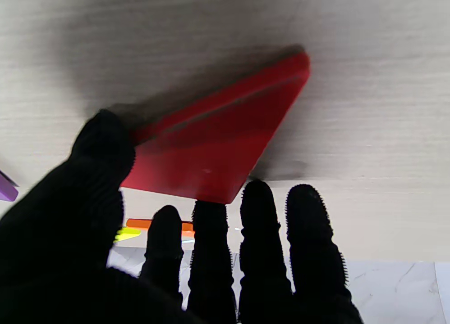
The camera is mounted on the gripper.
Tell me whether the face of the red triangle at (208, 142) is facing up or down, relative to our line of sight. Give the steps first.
Normal (right, down, forward): x=-0.02, y=0.82, z=-0.57
Result: Down
